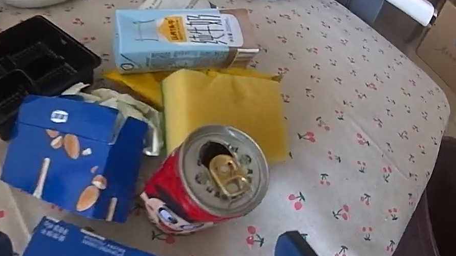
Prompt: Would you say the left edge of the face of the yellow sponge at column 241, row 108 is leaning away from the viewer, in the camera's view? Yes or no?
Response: No

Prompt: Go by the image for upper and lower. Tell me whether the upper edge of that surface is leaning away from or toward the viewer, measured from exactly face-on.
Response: Away from the viewer

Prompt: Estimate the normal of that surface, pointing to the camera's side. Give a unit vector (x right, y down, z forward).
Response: (0.58, -0.20, -0.79)

